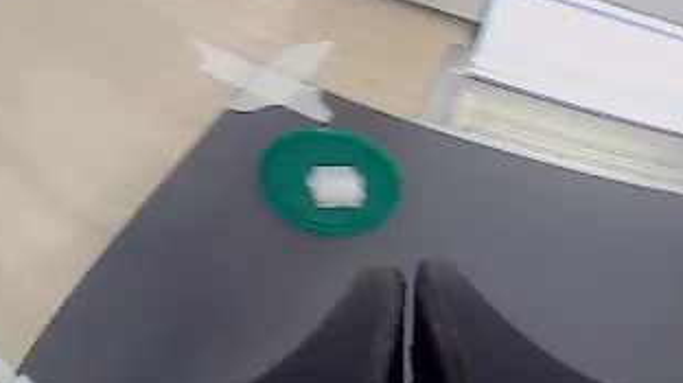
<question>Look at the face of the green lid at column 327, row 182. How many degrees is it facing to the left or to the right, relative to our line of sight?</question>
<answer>Right by 7°</answer>
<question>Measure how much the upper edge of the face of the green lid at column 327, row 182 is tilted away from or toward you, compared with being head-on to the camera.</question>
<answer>Away by 41°</answer>
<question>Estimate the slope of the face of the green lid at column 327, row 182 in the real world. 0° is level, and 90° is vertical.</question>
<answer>0°</answer>
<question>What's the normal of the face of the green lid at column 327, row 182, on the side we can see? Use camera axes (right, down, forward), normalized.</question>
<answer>x=0.10, y=-0.64, z=-0.76</answer>
